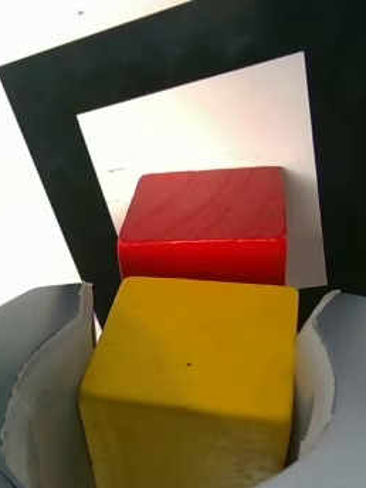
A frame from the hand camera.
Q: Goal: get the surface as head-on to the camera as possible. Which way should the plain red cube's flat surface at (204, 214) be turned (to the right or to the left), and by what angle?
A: Turn it 7° right
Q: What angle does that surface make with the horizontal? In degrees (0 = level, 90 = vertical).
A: 89°
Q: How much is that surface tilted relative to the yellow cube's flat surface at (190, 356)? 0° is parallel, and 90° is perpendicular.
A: 7°
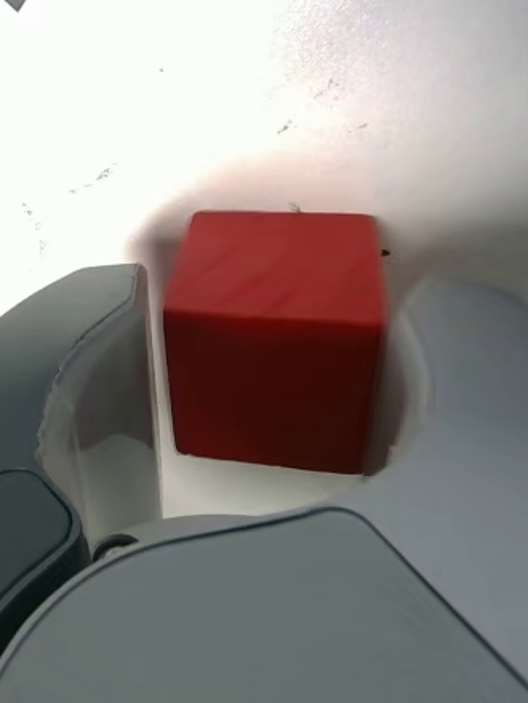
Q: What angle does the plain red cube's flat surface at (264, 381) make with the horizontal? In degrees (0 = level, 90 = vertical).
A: 9°
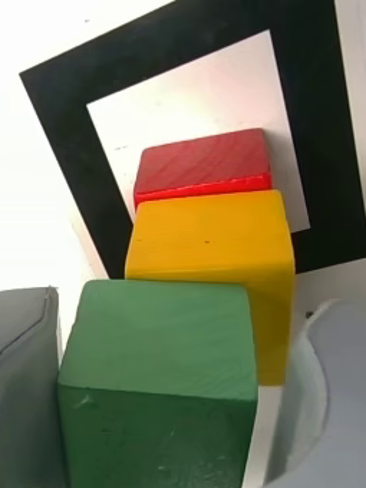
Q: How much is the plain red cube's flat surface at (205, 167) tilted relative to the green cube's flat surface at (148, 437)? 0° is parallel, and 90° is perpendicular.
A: 82°
